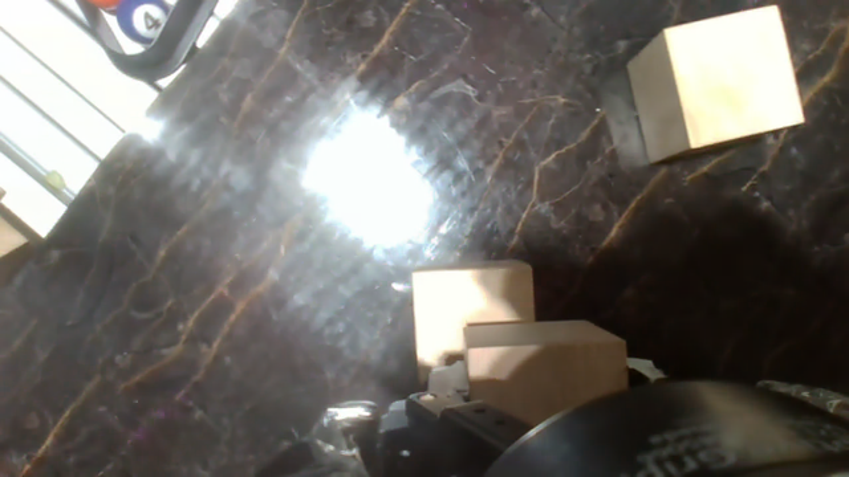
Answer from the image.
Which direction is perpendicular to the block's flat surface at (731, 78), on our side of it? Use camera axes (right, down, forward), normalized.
[-0.01, 0.00, -1.00]
